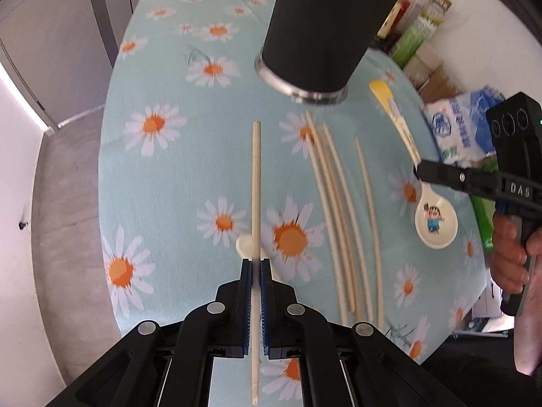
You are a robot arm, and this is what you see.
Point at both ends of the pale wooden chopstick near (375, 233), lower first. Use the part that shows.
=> (379, 331) and (355, 137)
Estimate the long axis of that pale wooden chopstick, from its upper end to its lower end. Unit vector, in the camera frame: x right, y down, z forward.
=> x=0.05, y=0.95, z=-0.31
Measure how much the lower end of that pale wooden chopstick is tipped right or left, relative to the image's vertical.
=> right by 7 degrees
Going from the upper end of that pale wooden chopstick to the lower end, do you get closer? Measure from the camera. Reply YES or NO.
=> YES
